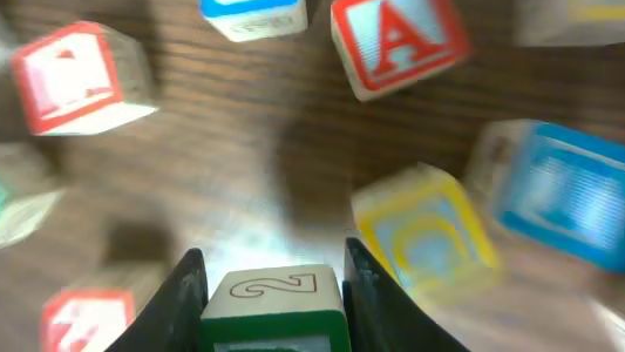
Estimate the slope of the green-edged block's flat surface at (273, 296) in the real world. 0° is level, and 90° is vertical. 89 deg
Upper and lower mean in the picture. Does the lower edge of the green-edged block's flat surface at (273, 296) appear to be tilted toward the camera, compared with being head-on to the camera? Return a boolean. true
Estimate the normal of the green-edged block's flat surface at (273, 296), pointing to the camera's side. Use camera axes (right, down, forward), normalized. (-0.07, -0.99, -0.09)
